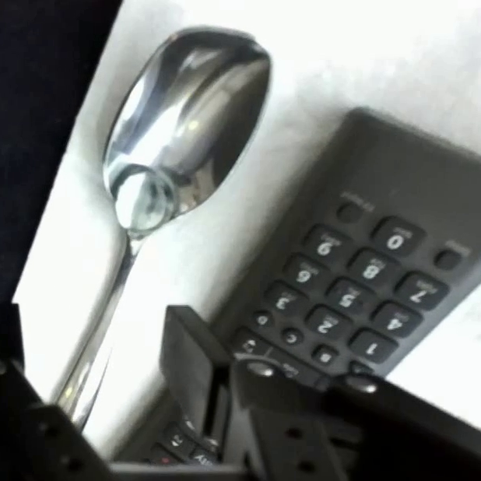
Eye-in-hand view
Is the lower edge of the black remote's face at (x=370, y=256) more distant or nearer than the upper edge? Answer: more distant
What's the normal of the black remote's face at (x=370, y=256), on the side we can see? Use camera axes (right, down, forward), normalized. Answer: x=-0.13, y=0.20, z=-0.97
